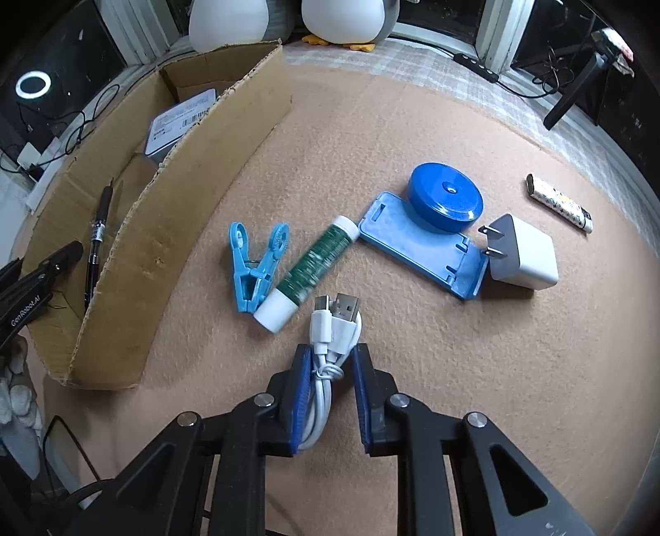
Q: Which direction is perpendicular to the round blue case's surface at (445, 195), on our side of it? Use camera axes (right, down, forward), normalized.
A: (0.01, -0.40, -0.92)
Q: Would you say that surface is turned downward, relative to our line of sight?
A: nope
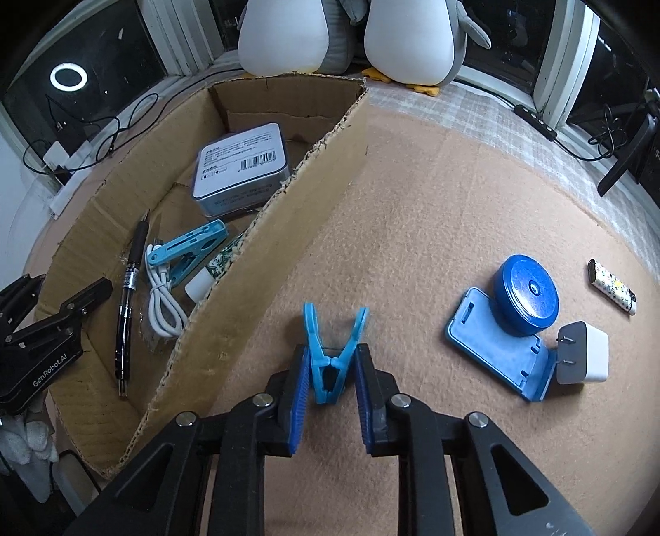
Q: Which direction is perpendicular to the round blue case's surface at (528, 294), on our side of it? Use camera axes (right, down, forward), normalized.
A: (-0.04, -0.50, -0.86)
